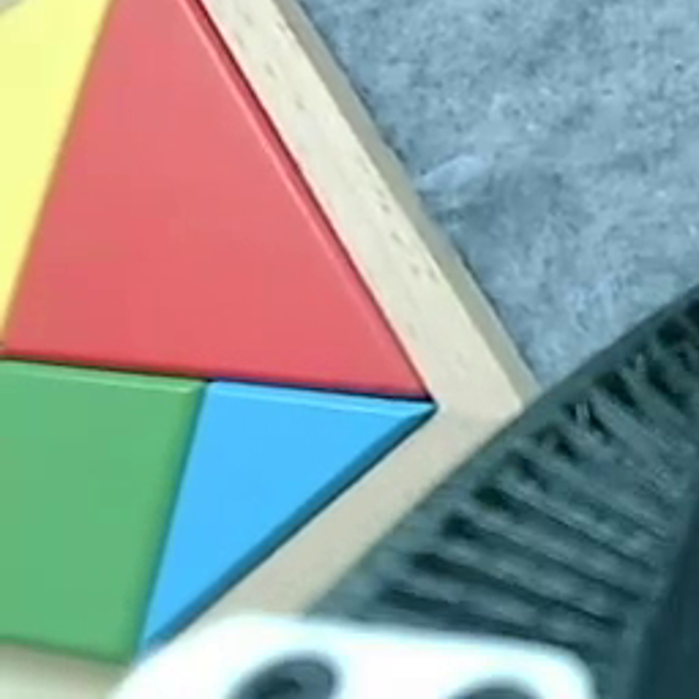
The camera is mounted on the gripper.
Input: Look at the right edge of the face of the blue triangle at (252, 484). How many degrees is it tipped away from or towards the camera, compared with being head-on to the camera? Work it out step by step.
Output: Normal (right, down, forward): [-0.57, -0.13, -0.81]
Result: 38 deg towards
